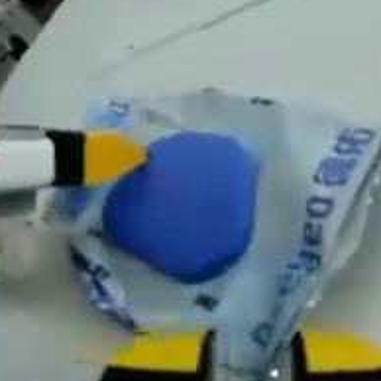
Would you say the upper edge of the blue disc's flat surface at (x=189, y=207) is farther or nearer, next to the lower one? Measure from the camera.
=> farther
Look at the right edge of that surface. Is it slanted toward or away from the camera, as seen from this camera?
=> toward
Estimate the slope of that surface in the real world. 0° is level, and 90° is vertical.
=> 4°
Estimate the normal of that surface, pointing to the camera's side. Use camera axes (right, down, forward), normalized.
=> (-0.61, -0.46, -0.65)
